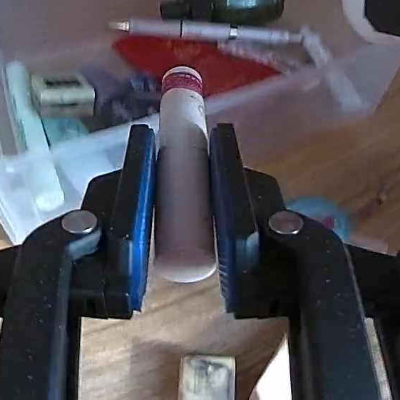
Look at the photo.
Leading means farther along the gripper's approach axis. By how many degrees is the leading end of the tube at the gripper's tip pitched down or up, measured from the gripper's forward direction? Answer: 21° up
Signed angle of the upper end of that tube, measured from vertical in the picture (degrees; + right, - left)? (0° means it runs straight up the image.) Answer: -1
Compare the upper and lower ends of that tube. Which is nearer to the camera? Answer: lower
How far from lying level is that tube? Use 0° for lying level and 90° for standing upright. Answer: 1°
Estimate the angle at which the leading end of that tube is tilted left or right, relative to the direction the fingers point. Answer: 1° left
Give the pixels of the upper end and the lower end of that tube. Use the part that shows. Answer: (181, 66) and (186, 283)
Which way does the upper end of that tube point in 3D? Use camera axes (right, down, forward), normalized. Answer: [-0.04, -0.86, 0.52]
